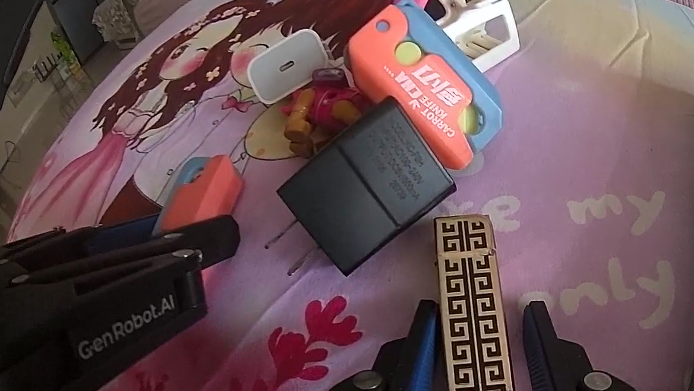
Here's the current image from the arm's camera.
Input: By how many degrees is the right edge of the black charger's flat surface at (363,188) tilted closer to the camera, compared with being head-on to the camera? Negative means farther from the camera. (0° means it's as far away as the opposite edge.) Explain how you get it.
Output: Normal (right, down, forward): x=0.07, y=0.07, z=-0.99
Result: -7
